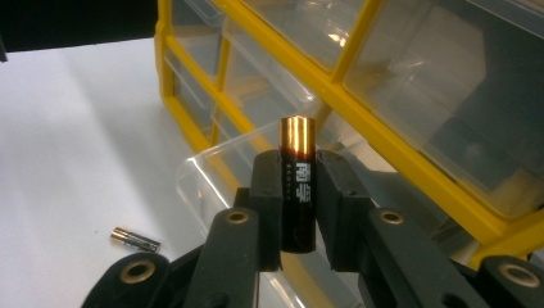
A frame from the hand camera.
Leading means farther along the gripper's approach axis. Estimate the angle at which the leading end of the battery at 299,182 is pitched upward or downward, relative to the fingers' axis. 64° upward.
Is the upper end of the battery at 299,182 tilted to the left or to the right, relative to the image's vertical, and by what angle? 0°.
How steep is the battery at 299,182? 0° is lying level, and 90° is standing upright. 32°.
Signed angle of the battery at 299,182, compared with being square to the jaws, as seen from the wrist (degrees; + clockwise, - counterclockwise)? 0
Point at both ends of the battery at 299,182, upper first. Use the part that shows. 298,116 and 299,252
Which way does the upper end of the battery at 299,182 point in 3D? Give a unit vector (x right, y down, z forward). x=0.01, y=-0.99, z=0.14
